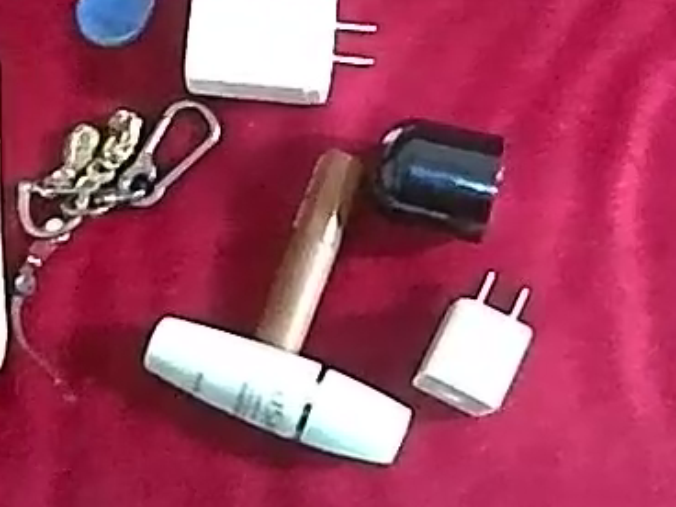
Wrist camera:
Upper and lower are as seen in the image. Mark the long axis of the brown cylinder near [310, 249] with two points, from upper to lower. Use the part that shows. [344, 151] and [275, 347]
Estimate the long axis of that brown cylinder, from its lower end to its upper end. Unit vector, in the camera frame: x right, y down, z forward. [0.31, -0.92, 0.22]
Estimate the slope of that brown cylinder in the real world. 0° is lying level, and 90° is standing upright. 1°
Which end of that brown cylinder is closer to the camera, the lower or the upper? the lower end
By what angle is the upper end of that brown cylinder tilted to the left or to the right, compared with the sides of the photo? 19° to the right
